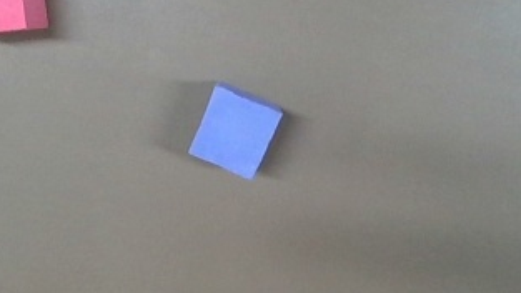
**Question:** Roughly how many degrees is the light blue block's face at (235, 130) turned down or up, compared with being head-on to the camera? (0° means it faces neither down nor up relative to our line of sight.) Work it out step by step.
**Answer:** Normal (right, down, forward): x=0.02, y=0.17, z=-0.99
Result: Down by 8 degrees.

